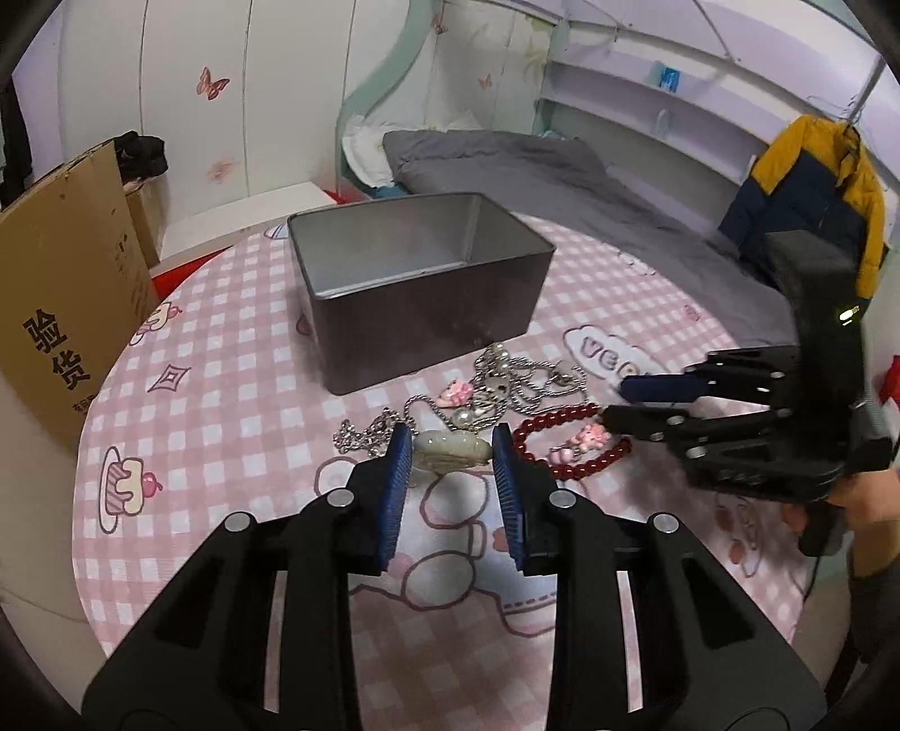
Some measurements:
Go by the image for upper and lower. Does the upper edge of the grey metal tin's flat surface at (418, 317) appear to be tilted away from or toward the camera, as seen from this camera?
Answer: toward the camera
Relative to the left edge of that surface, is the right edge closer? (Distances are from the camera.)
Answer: no
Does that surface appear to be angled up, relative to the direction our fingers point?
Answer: no
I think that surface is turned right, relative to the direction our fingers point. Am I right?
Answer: yes
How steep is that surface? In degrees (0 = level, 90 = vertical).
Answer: 90°
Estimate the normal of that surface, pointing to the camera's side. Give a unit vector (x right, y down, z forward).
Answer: x=0.49, y=0.70, z=-0.53
